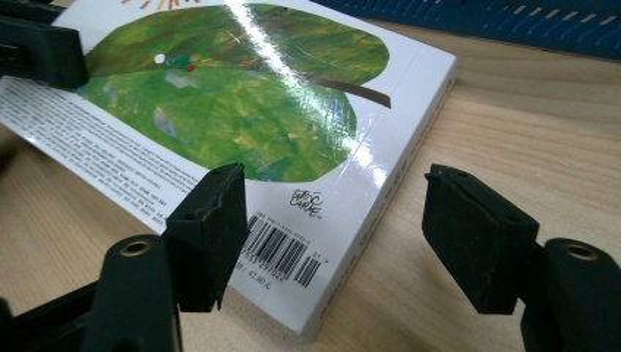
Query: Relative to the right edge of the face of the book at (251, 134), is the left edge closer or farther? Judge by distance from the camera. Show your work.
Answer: Normal (right, down, forward): (-0.11, -0.36, -0.93)
Result: Farther
